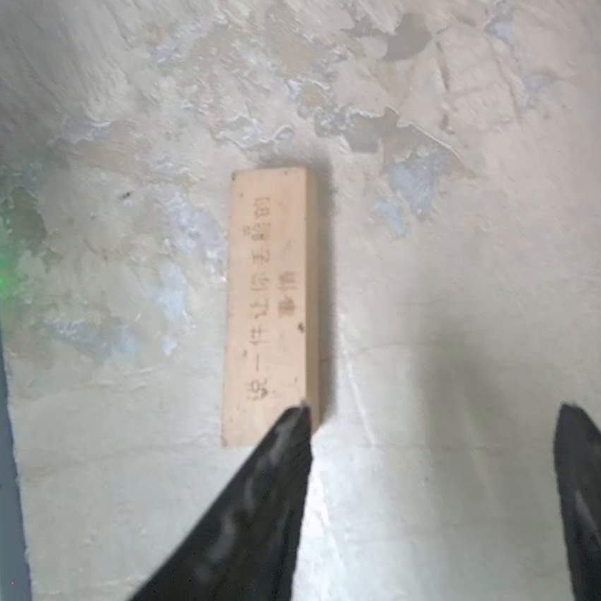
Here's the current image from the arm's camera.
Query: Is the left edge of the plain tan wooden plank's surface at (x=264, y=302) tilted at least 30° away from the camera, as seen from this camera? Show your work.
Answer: Normal (right, down, forward): x=-0.30, y=0.00, z=-0.95
Result: no
